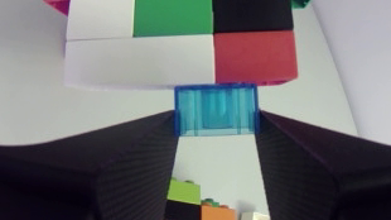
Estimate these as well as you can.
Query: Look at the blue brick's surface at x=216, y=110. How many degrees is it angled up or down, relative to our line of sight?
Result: 1 degree down
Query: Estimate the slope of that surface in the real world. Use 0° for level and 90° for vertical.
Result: 47 degrees
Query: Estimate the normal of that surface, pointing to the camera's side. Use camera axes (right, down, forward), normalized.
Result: [-0.10, 0.01, -1.00]
